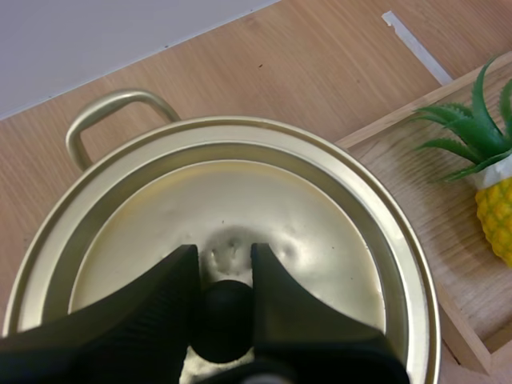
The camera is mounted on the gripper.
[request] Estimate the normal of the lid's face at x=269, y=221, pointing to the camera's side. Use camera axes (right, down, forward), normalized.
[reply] [-0.01, -0.27, -0.96]
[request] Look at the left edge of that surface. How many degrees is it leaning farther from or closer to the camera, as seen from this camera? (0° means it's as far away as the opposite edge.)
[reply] 2° closer to the camera
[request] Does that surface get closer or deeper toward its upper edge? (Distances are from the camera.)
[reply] deeper
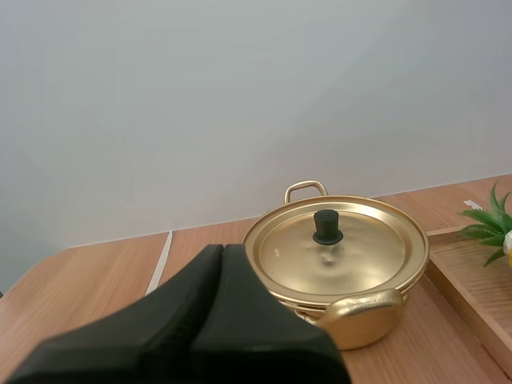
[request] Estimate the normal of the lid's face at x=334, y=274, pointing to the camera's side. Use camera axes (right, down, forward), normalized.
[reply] [-0.20, -0.89, -0.41]
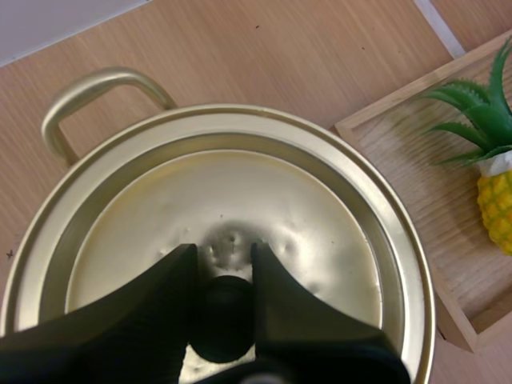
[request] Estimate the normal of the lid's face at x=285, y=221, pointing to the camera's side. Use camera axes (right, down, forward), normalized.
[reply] [0.04, -0.16, -0.99]
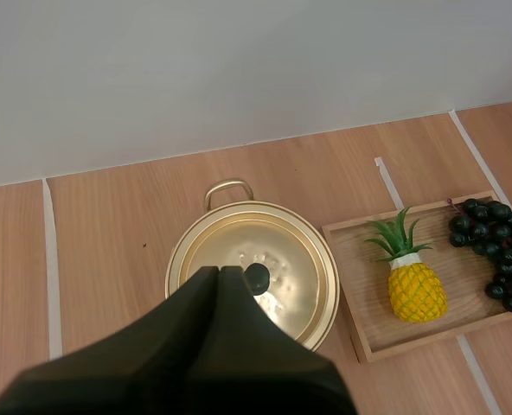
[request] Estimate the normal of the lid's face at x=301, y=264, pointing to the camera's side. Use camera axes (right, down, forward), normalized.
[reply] [0.11, -0.41, -0.91]
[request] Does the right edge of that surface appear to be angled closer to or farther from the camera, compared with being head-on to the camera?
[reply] farther from the camera
